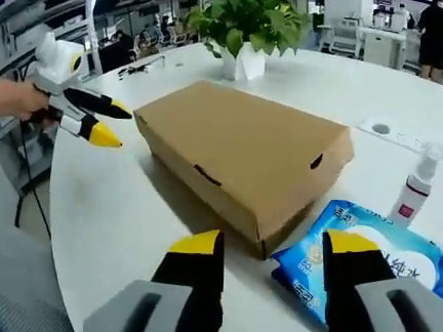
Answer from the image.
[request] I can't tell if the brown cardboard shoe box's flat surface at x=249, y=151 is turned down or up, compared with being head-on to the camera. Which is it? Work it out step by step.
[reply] Normal (right, down, forward): x=-0.20, y=-0.74, z=-0.65
Result: up
